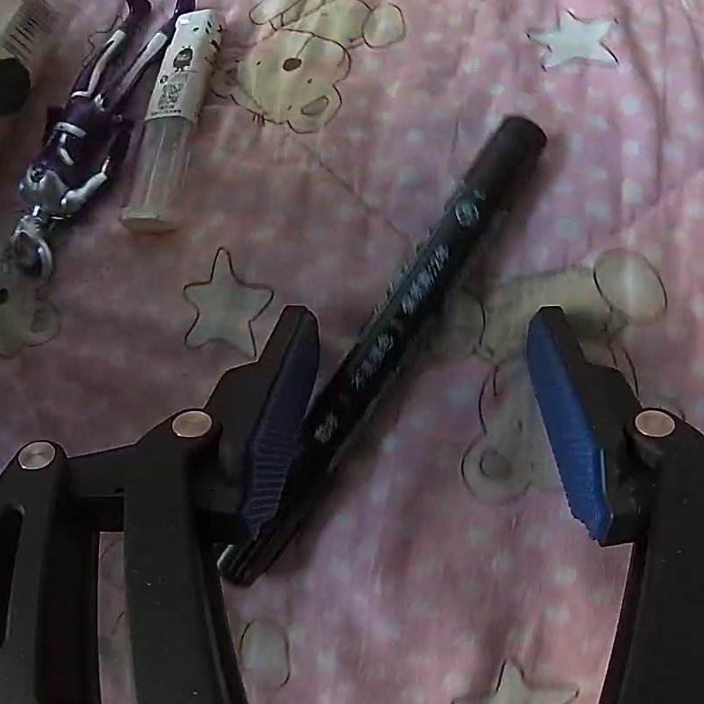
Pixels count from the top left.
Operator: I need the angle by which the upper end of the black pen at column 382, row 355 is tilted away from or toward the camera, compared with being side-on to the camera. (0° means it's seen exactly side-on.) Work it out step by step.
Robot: Ends: upper column 520, row 115; lower column 237, row 586
Axis, lower to upper (right, down, forward): [0.51, -0.86, -0.03]
Result: 1 degree toward
